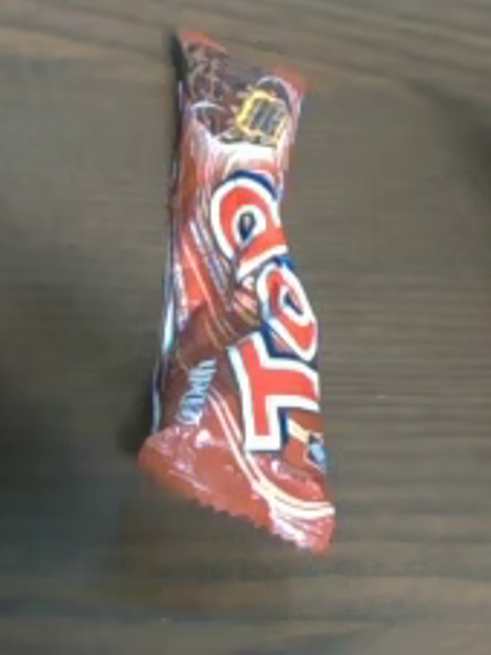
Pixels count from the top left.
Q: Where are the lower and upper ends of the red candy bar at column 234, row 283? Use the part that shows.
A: column 241, row 557 and column 227, row 29
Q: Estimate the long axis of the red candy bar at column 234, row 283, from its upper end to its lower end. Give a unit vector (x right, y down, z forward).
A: [0.03, 0.83, -0.55]
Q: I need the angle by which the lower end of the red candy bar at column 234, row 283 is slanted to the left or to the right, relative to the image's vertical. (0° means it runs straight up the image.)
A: to the right by 2 degrees
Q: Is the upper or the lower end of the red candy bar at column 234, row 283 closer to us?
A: the lower end
